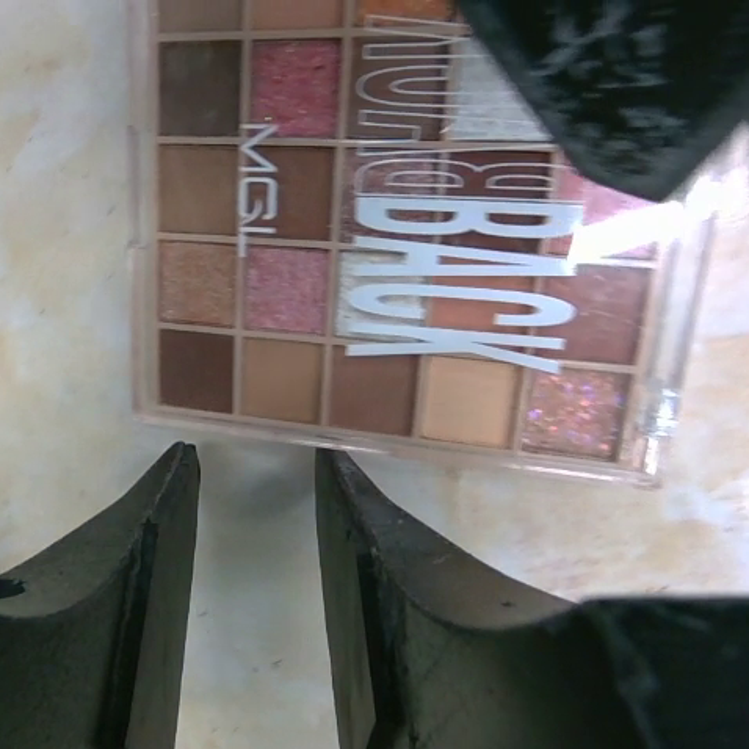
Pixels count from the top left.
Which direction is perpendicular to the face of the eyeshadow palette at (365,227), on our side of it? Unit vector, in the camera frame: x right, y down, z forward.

x=-0.12, y=0.25, z=-0.96

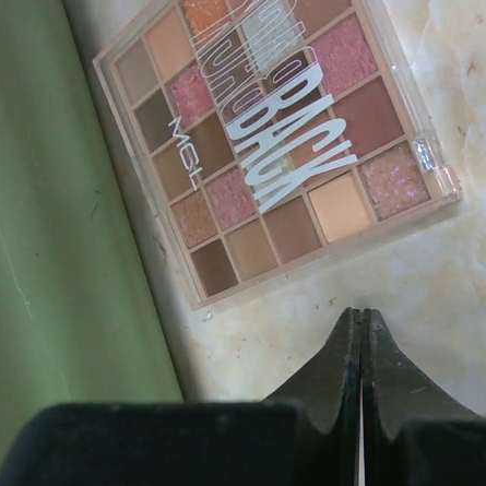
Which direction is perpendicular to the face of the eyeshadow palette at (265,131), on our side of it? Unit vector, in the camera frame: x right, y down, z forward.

x=-0.65, y=0.14, z=-0.74

